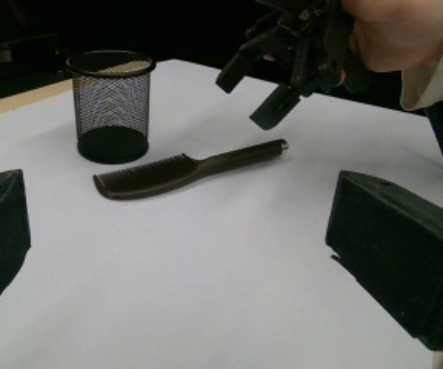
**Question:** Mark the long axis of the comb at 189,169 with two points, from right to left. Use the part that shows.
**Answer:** 287,146 and 97,192

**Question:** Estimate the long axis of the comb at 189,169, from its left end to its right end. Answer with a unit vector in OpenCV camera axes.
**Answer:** [0.86, -0.23, 0.46]

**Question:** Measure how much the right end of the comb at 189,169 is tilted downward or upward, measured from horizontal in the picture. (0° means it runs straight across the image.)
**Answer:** upward by 14 deg

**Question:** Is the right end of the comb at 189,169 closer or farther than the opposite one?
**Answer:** farther

